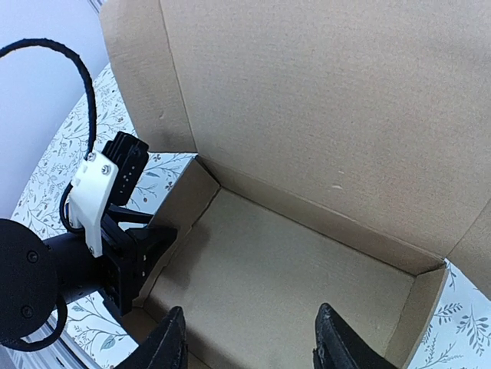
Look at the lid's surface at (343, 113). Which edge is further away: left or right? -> the left edge
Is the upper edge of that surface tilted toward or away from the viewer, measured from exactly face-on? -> toward the viewer
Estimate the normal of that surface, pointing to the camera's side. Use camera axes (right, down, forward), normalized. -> [-0.59, 0.61, -0.53]
